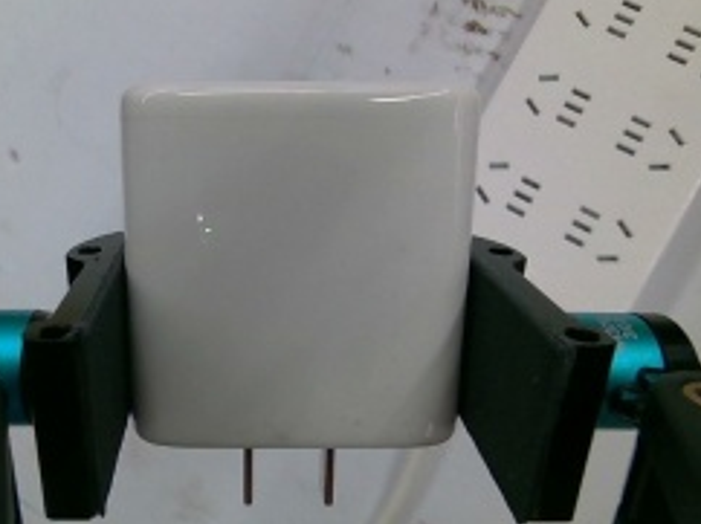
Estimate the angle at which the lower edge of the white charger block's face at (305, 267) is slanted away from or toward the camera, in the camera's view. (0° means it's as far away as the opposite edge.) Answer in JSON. {"direction": "away", "degrees": 11}
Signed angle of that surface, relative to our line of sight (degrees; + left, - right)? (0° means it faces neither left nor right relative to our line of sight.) -6
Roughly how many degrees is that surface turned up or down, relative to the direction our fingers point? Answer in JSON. {"direction": "up", "degrees": 6}
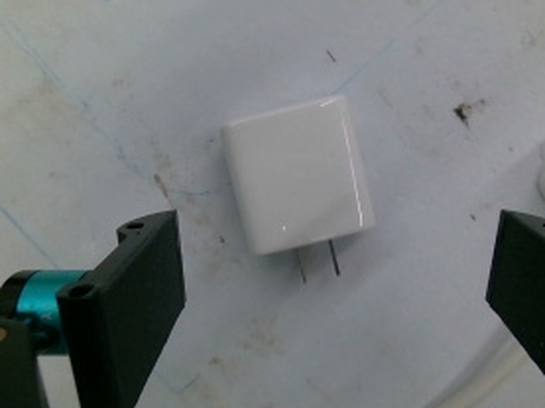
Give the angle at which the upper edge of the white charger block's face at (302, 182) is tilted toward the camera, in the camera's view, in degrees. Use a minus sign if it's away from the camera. -4
